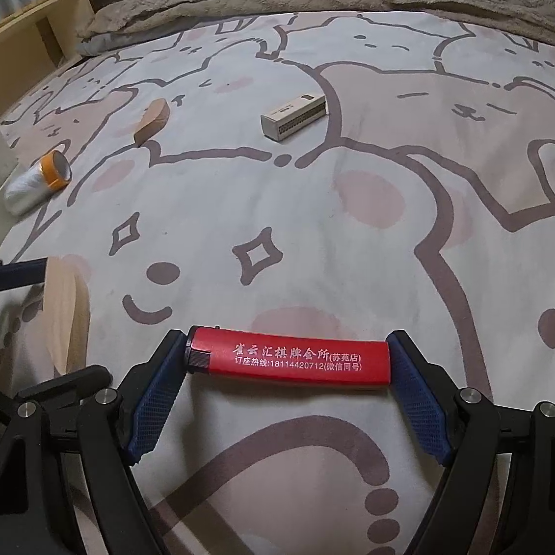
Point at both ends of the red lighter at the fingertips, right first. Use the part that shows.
x=390, y=366 and x=186, y=345
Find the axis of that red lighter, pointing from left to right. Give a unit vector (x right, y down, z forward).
(0.99, 0.09, -0.12)
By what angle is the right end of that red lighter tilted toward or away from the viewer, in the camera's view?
4 deg toward the viewer
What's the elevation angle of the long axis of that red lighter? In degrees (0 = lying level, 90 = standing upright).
7 deg
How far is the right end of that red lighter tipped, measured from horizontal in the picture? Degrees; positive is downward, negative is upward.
6
